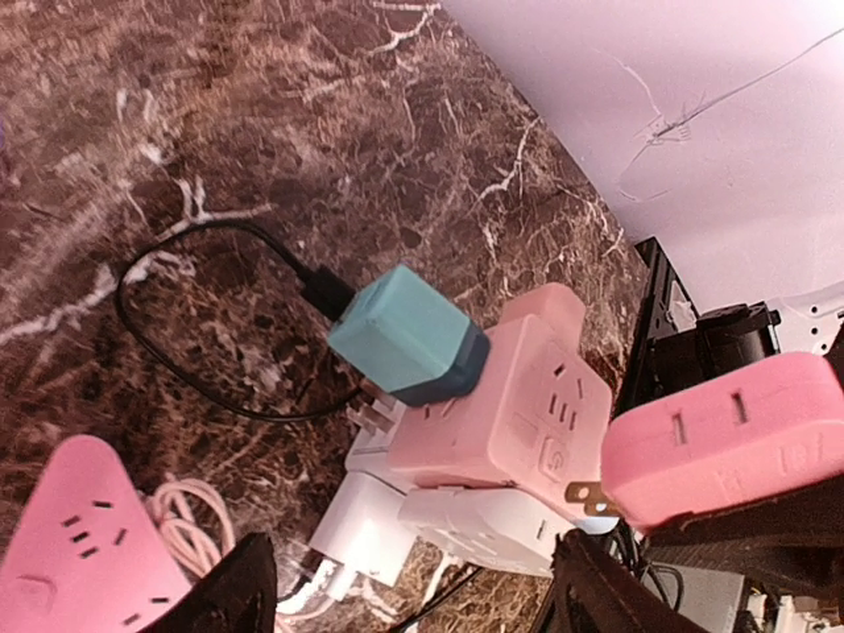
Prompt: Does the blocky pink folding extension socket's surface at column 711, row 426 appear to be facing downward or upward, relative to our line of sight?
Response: upward

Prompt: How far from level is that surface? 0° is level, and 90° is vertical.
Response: 84 deg

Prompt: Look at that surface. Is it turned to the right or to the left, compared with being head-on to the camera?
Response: to the left

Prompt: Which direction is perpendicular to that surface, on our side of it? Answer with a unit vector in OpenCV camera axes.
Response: x=-0.68, y=-0.58, z=-0.45

